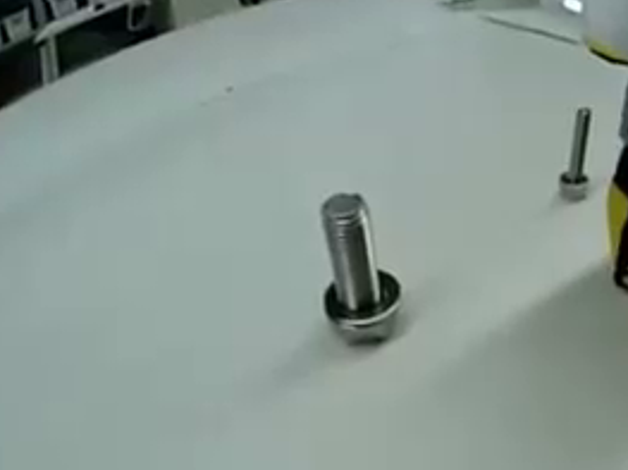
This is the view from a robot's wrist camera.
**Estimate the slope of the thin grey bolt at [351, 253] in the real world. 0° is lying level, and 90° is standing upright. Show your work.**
Ends: lower [363, 312]; upper [341, 193]
Axis, upper to lower (right, down, forward): x=0.20, y=0.84, z=0.51
Up: x=-0.19, y=-0.79, z=-0.58
Result: 85°

